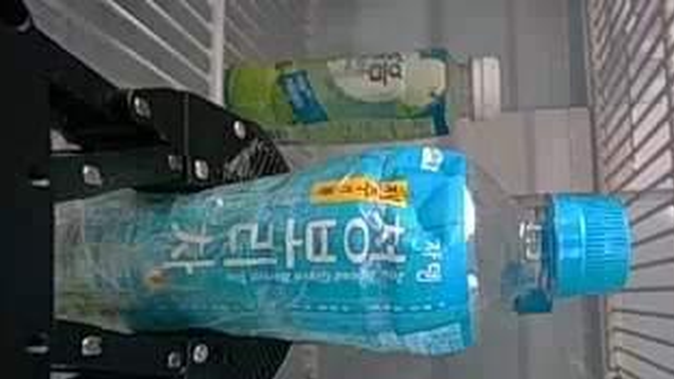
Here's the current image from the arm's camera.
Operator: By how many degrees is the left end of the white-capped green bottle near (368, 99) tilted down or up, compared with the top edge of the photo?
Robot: down by 4°
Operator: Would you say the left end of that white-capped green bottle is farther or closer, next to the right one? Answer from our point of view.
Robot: farther
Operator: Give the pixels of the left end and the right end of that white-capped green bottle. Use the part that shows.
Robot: (227, 109) and (499, 90)
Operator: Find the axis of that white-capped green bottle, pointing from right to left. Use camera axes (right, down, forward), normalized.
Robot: (-0.96, 0.07, 0.29)
